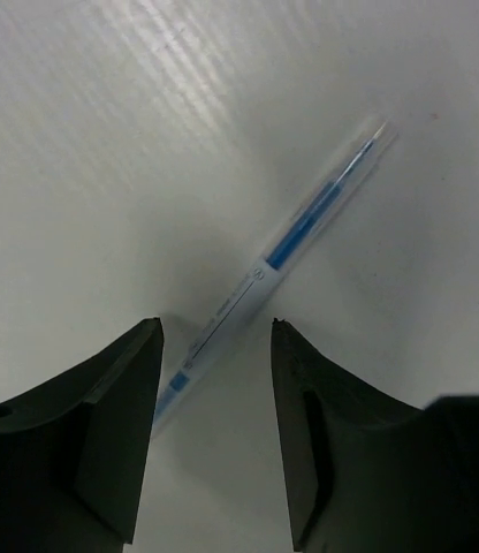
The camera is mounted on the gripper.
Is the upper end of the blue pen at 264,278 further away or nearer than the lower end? Nearer.
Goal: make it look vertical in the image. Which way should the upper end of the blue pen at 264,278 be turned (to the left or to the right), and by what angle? Turn it to the left by 39 deg.
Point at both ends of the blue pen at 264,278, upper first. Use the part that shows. 389,124 and 143,427
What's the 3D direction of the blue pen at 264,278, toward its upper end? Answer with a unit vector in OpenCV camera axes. x=0.59, y=-0.75, z=-0.31
